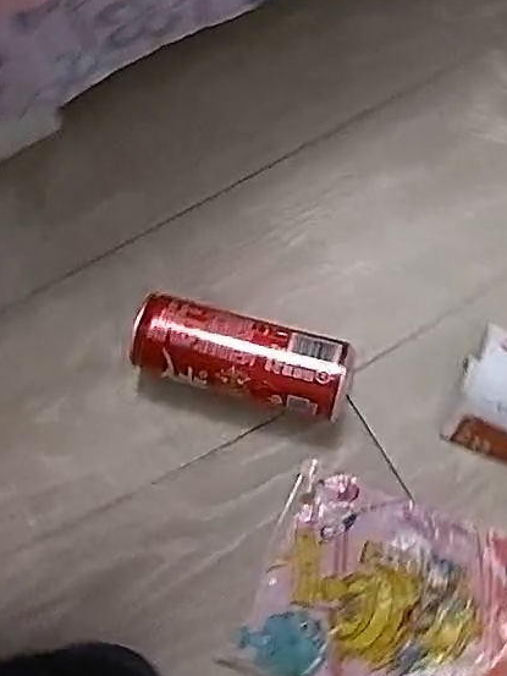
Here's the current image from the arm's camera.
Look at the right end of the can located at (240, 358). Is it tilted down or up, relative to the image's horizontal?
Down
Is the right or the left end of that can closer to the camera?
The right end
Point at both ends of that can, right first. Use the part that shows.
(347, 386) and (134, 326)
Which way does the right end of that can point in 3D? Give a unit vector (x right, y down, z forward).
x=0.95, y=0.26, z=-0.15
